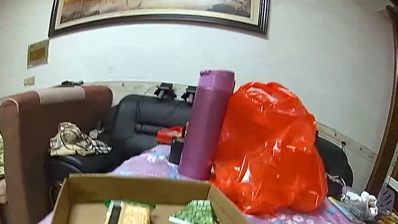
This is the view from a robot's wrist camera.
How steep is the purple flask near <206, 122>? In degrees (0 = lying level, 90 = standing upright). 81°.
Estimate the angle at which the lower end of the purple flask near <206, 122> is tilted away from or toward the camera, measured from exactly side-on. 3° toward the camera.
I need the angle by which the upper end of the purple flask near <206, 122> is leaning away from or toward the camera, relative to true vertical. 9° away from the camera.
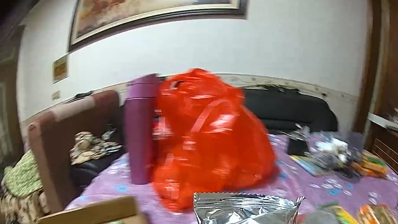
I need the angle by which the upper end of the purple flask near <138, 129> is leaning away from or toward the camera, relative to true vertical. 9° away from the camera.
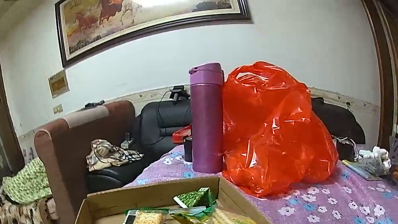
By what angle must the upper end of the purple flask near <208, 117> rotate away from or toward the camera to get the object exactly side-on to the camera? Turn it 1° toward the camera.
